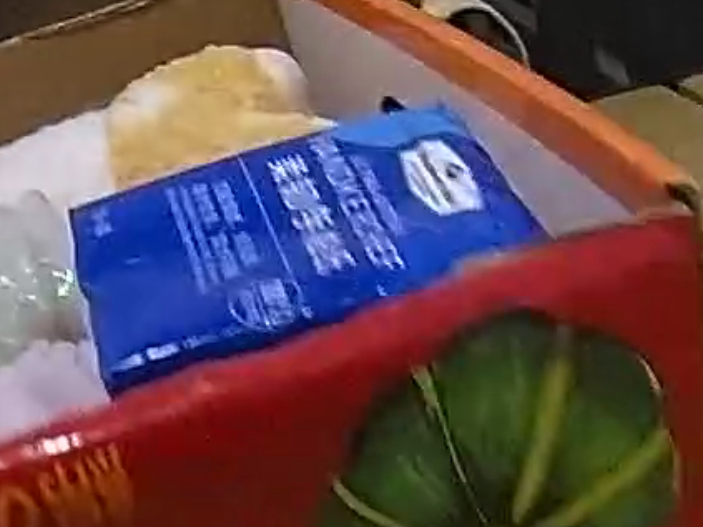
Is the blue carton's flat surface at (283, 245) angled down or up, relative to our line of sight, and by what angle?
up by 57 deg
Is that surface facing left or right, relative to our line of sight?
left
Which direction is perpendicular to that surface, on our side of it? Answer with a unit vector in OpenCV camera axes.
x=-0.20, y=-0.81, z=-0.54
